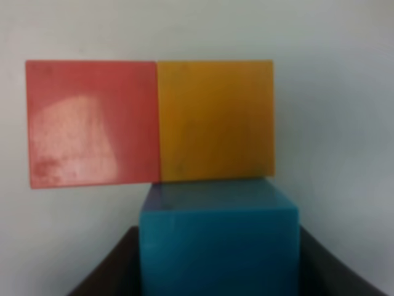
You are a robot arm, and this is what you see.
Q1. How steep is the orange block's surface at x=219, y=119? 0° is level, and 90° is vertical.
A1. 1°

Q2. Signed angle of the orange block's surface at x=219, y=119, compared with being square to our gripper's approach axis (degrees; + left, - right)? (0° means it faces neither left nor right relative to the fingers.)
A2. -8

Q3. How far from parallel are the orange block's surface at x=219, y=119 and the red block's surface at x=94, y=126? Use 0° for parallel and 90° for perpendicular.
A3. 1°

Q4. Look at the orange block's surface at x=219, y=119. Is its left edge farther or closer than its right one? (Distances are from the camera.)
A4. closer

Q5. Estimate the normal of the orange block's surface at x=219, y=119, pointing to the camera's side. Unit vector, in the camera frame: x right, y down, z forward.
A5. (0.13, 0.05, -0.99)

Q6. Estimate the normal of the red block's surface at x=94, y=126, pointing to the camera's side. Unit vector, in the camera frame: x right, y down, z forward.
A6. (0.13, 0.04, -0.99)

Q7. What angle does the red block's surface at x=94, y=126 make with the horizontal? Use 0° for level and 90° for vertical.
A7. 1°

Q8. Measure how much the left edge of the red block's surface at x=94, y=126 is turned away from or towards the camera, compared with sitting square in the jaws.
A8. 7° towards

